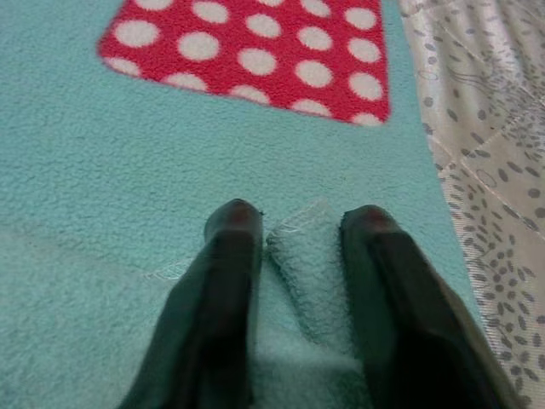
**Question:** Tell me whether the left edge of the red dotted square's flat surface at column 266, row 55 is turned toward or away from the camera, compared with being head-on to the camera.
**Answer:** toward

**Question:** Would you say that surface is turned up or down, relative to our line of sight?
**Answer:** up

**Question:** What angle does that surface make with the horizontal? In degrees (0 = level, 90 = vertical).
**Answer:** 1 degree

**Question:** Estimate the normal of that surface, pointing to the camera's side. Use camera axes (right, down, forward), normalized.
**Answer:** [0.24, -0.50, -0.83]

